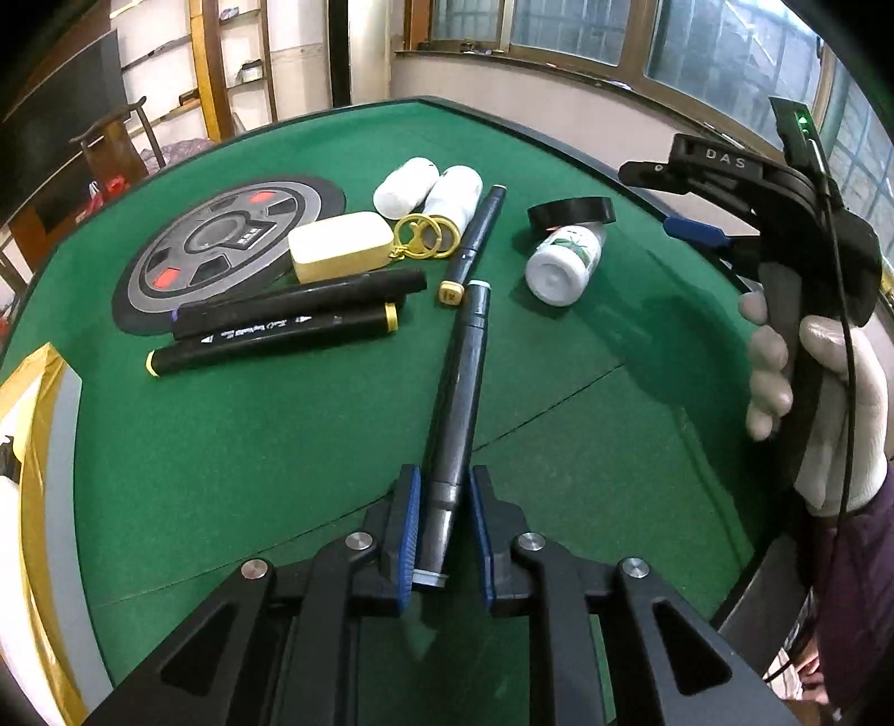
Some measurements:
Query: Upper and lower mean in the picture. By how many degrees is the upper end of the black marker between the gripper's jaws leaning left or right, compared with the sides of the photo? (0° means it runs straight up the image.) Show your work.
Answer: Ends: upper (x=476, y=280); lower (x=426, y=585)
Result: 9 degrees right
